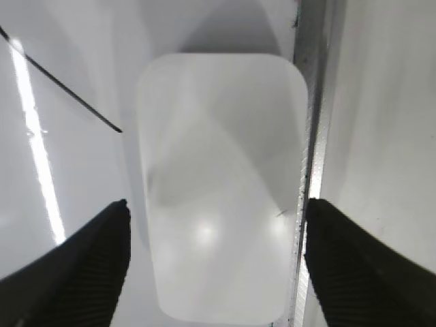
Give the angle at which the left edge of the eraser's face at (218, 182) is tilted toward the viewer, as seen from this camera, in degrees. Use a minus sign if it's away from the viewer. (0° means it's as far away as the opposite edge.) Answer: -5
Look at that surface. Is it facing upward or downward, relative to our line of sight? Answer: downward
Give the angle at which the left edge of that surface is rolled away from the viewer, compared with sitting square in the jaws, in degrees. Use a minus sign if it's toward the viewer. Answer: 6
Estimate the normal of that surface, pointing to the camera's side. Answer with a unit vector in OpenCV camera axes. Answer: (-0.08, 0.44, -0.89)
